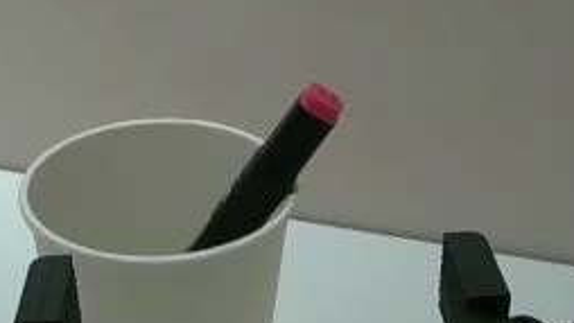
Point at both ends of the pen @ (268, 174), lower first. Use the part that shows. (202, 258) and (333, 91)
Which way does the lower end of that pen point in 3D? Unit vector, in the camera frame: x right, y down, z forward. [-0.56, 0.71, 0.42]
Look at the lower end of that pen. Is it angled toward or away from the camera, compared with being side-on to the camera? away from the camera
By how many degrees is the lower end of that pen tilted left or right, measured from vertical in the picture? 38 deg left
